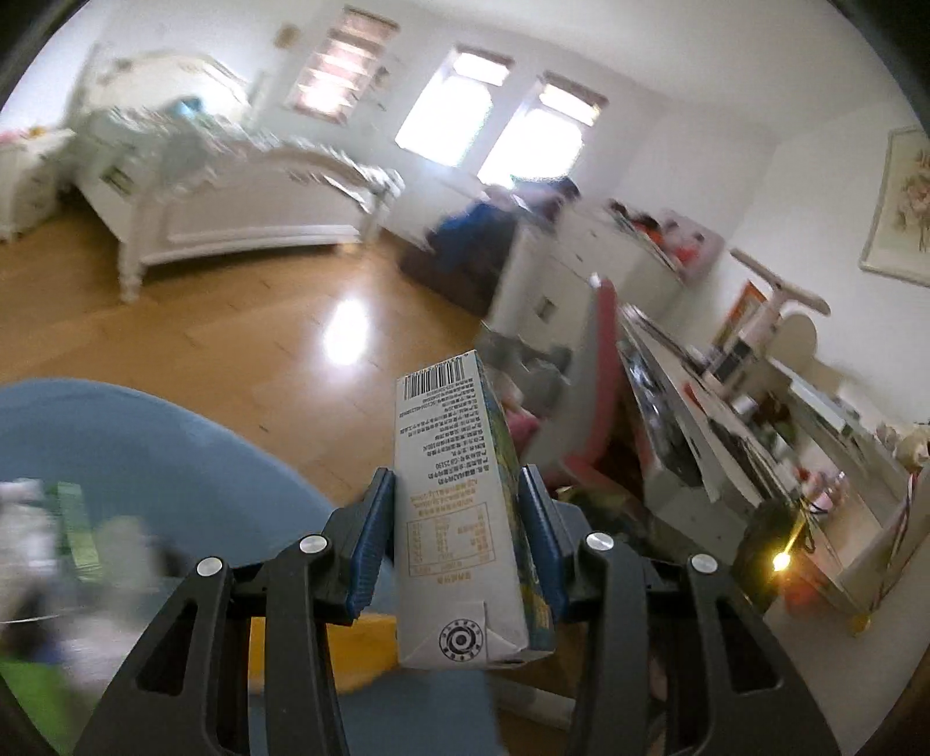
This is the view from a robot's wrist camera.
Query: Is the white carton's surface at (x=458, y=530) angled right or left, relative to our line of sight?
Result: left
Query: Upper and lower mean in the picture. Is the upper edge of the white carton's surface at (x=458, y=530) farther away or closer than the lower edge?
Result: farther away
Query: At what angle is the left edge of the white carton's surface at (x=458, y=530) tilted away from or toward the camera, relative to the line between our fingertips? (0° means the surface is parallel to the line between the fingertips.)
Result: 23° away from the camera
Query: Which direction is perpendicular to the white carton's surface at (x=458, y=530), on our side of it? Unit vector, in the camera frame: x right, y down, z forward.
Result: [-0.36, -0.67, -0.65]
